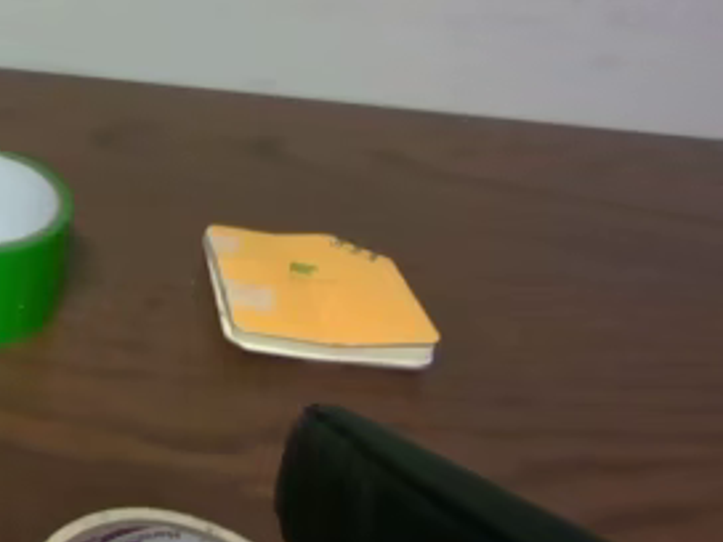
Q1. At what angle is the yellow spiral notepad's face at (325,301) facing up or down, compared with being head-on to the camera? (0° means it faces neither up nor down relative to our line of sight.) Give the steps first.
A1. Normal (right, down, forward): (0.25, -0.81, -0.54)
Result: 54° up.

